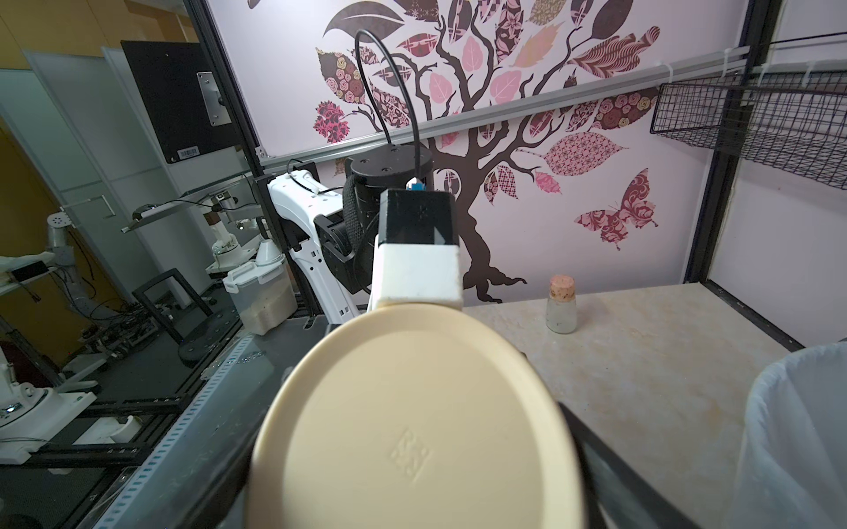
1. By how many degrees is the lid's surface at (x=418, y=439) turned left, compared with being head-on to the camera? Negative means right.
3
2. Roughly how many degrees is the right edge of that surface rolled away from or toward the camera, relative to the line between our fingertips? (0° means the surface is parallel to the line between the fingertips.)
Toward by 4 degrees
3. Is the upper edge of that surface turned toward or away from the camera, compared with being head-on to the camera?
Away
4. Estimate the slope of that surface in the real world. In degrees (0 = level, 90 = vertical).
24 degrees
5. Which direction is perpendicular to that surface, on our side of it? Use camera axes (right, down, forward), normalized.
[-0.05, -0.61, -0.79]
